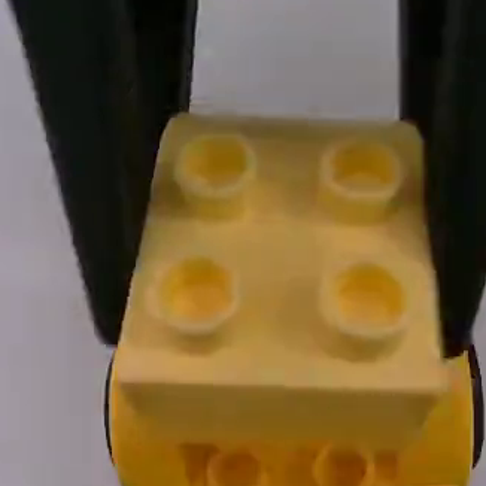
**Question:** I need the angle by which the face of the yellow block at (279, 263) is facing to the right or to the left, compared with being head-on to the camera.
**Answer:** 0°

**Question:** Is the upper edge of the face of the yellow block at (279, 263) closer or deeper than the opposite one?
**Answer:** deeper

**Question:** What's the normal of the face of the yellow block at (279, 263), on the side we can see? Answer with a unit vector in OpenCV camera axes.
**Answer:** (-0.06, -0.52, -0.85)

